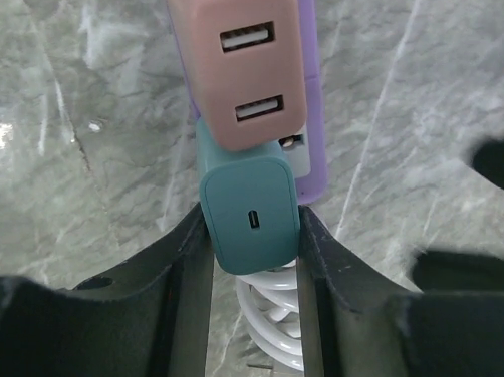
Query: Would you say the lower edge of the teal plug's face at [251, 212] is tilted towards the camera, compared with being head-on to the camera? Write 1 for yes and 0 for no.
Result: 0
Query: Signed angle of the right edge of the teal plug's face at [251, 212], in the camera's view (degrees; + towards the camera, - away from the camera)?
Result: -11
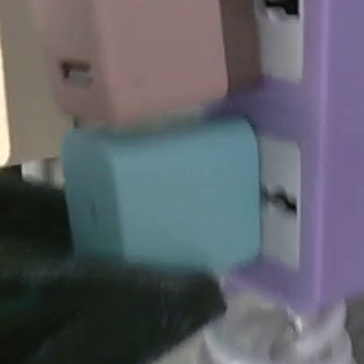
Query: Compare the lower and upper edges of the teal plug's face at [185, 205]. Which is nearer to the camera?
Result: upper
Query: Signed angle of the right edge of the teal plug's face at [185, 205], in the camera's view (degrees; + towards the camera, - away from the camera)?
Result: -31
